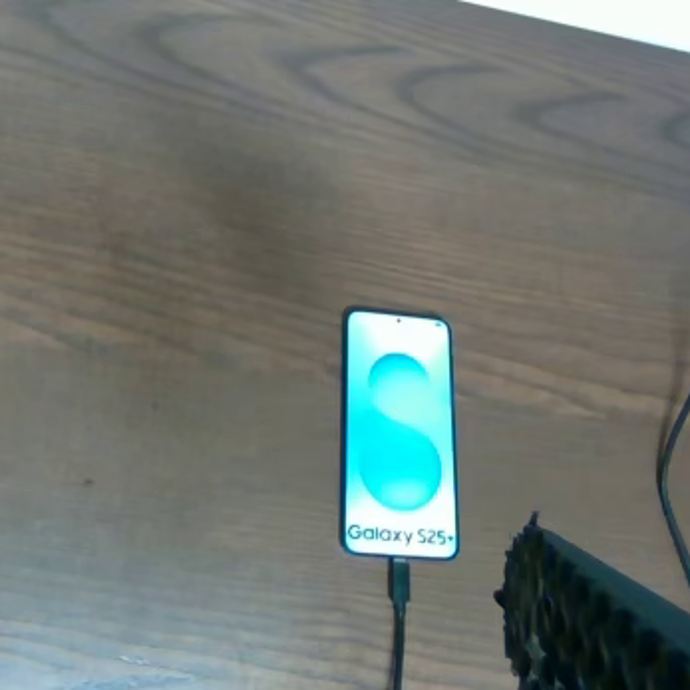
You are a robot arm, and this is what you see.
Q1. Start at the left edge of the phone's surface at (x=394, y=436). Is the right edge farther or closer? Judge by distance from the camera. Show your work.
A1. Normal (right, down, forward): (0.29, -0.27, -0.92)
Result: Farther

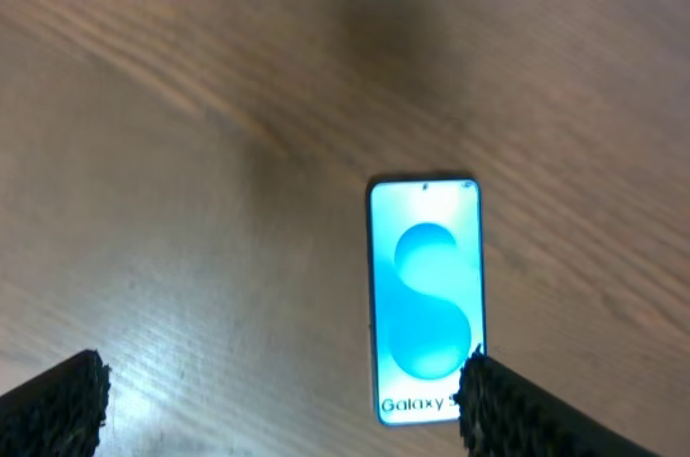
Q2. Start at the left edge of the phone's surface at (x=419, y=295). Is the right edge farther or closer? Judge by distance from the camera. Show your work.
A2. Normal (right, down, forward): (0.22, 0.00, -0.98)
Result: Farther

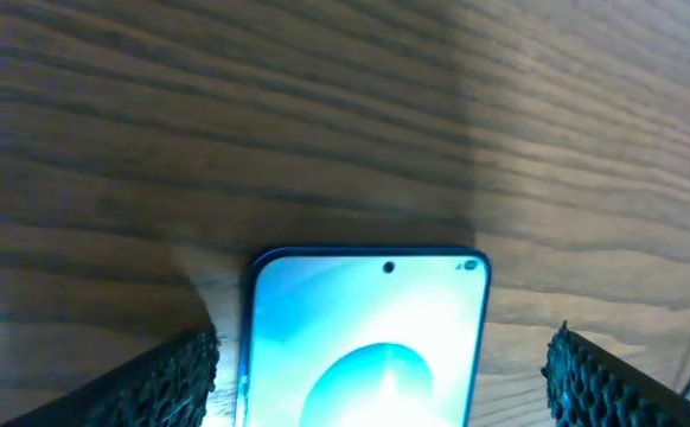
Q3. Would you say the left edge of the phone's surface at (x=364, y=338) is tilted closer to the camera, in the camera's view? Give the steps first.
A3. Normal (right, down, forward): (0.34, 0.18, -0.92)
Result: Yep

